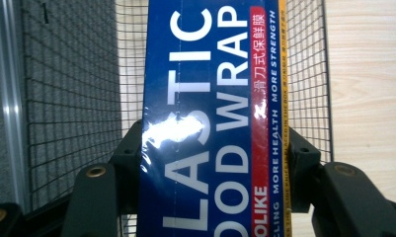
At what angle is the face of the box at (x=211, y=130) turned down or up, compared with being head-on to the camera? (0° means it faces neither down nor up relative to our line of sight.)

3 degrees up

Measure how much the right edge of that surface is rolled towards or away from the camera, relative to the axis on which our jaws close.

6 degrees towards

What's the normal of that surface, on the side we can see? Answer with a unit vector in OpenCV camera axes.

[-0.06, -0.11, -0.99]

